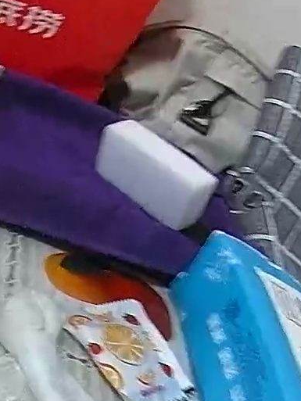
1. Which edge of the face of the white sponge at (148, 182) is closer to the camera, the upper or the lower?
upper
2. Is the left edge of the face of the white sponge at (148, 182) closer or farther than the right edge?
farther
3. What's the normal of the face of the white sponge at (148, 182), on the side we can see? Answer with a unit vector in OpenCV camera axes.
x=-0.55, y=0.21, z=-0.81
